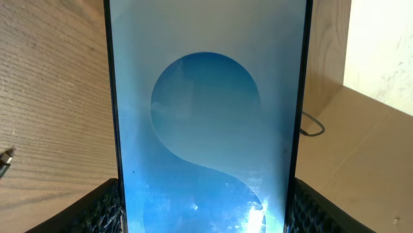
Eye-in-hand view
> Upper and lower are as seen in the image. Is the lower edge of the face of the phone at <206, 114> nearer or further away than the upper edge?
further away
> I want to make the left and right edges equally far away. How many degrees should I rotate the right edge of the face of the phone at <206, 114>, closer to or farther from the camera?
turn it 1 deg farther from the camera
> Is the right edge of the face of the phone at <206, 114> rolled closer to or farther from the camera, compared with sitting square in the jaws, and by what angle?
1 deg closer to the camera
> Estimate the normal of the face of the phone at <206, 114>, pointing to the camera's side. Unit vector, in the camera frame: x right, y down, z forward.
[-0.02, 0.25, -0.97]
